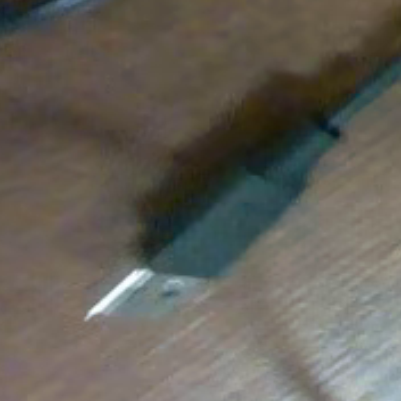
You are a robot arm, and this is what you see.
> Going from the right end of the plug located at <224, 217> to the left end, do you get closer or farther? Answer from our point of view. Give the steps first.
Ends: left <103, 329>; right <327, 123>
Axis, right to left (right, down, forward): (-0.55, 0.60, 0.58)
Result: farther
